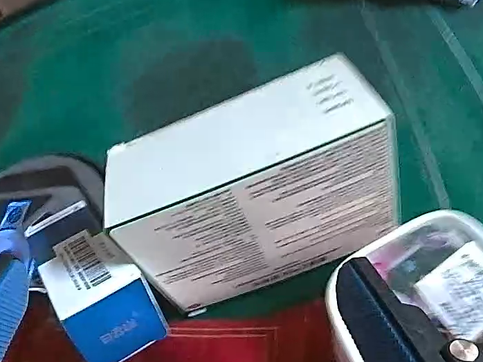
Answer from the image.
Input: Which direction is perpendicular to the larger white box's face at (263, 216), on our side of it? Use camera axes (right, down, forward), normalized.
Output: [0.24, 0.65, -0.72]
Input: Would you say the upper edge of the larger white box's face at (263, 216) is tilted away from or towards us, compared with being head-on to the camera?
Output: towards us
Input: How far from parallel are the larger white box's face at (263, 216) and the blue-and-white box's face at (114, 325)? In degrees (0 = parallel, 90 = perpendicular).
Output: 25°
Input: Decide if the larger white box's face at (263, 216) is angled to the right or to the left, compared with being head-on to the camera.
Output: to the right
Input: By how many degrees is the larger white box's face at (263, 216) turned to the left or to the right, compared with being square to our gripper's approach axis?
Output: 8° to the right
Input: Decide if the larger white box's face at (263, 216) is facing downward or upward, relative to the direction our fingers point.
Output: downward
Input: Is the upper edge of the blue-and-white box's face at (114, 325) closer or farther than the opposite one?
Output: closer
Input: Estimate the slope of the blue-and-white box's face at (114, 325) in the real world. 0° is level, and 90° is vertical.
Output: 76°
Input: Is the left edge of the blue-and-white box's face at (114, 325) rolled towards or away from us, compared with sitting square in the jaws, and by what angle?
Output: 25° towards us
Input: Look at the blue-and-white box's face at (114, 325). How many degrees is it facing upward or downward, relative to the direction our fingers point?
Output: 2° downward
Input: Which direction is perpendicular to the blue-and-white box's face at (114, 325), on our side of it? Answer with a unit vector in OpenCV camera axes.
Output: [0.54, 0.35, -0.76]
